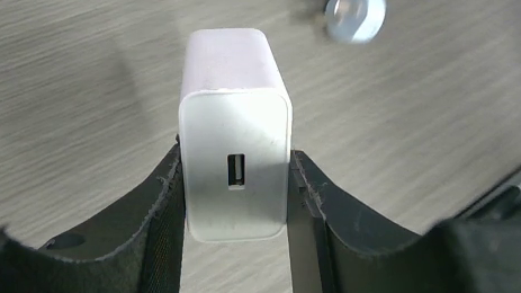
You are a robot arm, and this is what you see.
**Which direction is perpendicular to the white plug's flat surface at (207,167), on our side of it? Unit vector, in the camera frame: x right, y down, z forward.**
[0.12, 0.48, -0.87]

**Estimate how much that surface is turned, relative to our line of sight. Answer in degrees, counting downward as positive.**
32

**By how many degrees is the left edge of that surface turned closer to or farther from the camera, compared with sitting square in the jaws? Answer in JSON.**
{"direction": "closer", "degrees": 5}

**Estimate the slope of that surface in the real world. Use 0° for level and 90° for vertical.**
28 deg

